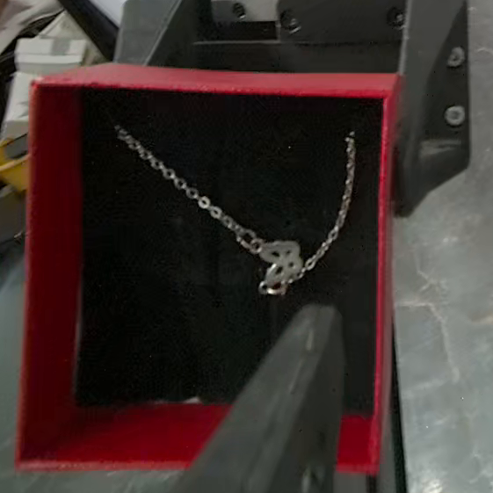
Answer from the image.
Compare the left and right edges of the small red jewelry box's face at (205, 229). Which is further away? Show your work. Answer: Normal (right, down, forward): (-0.27, 0.34, -0.90)
Result: left
